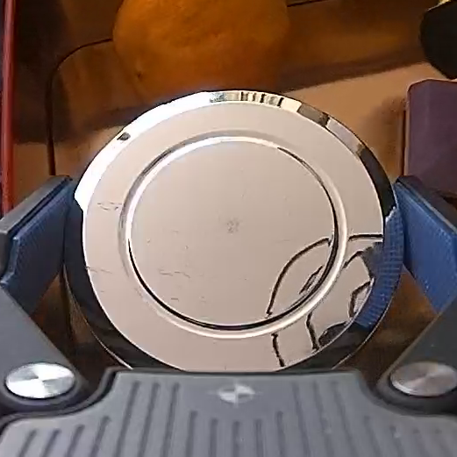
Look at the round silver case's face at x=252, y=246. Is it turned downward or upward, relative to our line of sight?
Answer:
upward
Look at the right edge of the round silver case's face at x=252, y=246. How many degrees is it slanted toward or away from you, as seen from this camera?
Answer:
1 degree toward me
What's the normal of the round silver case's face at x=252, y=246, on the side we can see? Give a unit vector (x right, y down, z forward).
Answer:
(-0.05, -0.32, -0.95)
